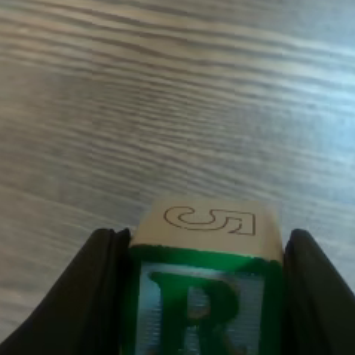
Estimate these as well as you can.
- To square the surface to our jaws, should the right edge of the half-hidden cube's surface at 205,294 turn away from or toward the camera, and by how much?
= Turn it 6 degrees away from the camera
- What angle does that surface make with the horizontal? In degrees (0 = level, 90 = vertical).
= 4 degrees
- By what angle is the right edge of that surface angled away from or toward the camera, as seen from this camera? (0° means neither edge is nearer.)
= 5 degrees toward the camera
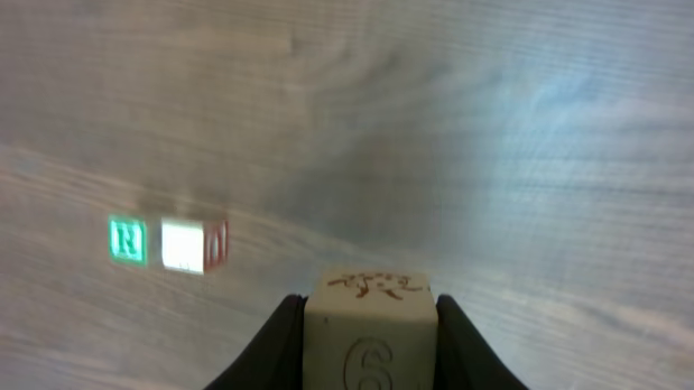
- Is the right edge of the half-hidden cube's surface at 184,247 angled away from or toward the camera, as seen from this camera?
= Toward the camera
